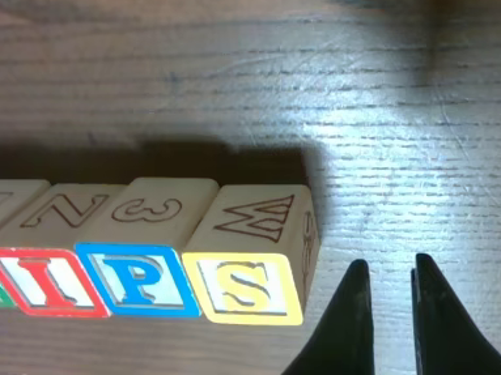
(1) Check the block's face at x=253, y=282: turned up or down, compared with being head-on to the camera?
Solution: Down
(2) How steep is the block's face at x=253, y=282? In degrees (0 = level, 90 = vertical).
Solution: 2°
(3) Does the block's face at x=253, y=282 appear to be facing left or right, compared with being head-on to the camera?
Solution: Left
